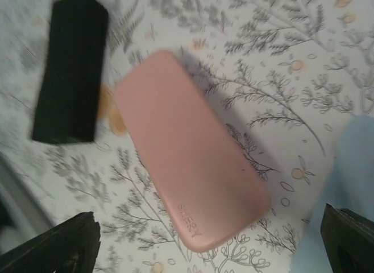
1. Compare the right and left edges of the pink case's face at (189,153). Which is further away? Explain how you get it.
Normal (right, down, forward): x=-0.38, y=-0.22, z=-0.90
Result: the left edge
